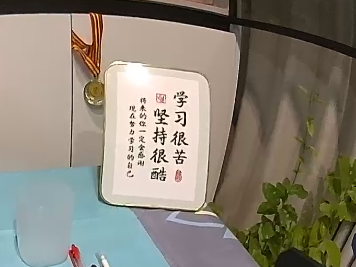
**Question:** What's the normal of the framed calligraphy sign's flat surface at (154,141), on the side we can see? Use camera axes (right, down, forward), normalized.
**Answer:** [0.29, -0.09, -0.95]

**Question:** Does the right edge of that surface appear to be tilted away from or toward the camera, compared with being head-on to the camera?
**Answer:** away from the camera

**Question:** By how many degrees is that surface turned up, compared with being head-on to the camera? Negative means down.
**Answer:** 4

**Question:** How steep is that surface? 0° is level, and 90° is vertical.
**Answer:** 65°

